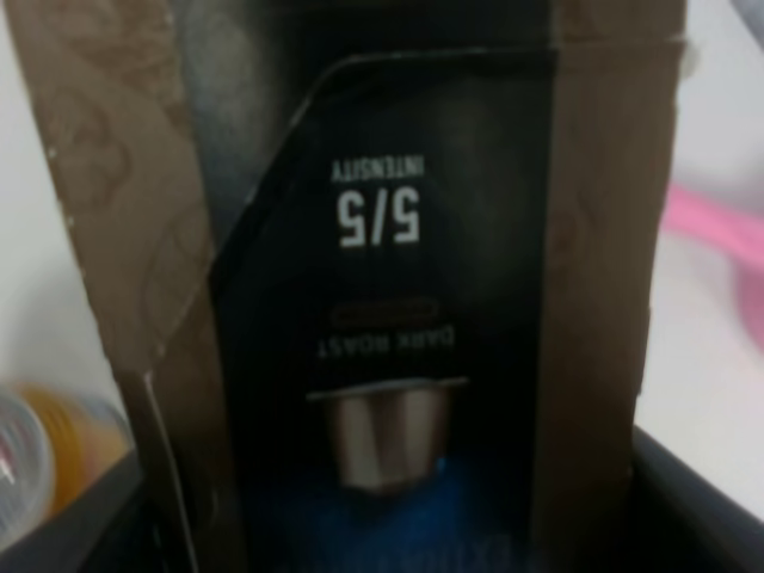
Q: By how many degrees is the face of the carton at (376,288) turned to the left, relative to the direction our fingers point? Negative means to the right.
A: -5
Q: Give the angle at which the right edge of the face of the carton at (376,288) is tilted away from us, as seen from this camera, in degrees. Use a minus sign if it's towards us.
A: 6
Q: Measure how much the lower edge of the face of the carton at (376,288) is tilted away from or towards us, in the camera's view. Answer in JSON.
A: {"direction": "away", "degrees": 19}
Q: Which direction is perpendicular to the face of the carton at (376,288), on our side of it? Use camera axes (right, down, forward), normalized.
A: (0.11, 0.32, -0.94)
